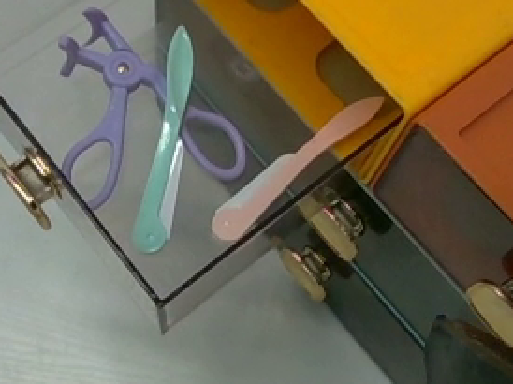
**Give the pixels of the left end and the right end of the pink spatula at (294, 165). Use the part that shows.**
(212, 233) and (379, 93)

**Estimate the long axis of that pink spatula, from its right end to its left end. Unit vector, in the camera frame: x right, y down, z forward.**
(-0.72, 0.61, -0.33)

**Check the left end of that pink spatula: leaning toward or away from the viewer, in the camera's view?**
toward

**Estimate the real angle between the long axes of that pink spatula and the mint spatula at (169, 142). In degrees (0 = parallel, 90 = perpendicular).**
42°

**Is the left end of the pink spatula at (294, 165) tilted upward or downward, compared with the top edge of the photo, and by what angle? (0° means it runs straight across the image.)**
40° down

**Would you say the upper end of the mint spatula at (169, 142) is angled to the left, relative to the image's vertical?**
no

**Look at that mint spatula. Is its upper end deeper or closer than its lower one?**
deeper

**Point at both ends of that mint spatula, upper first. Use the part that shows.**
(187, 28) and (151, 254)

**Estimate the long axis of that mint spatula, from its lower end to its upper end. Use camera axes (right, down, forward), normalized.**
(0.14, -0.98, 0.17)

